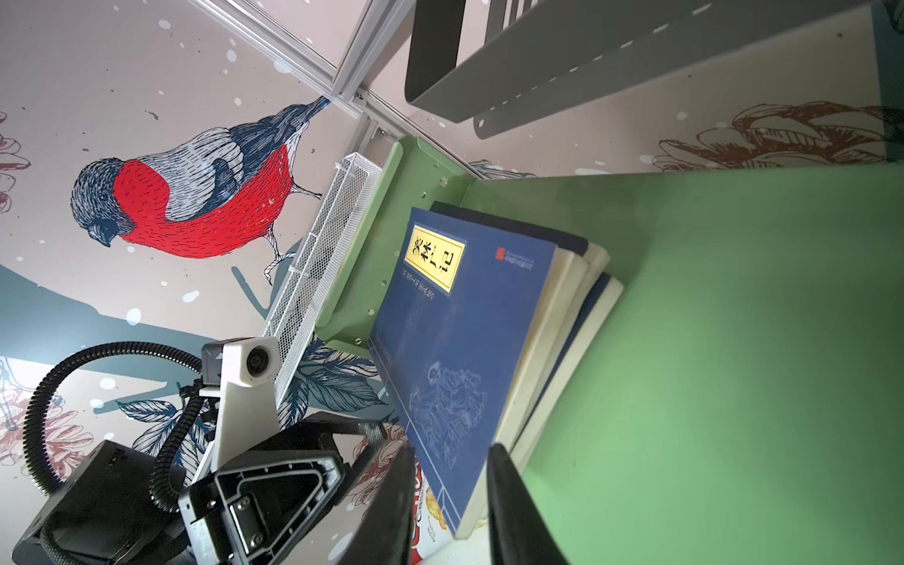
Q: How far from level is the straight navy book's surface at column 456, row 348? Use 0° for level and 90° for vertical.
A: 7°.
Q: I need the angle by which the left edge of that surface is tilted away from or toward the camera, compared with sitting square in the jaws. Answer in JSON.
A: {"direction": "away", "degrees": 57}
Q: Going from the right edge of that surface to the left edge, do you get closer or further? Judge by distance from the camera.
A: Further.
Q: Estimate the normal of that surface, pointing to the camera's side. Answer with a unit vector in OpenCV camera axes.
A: (-0.84, -0.24, -0.49)
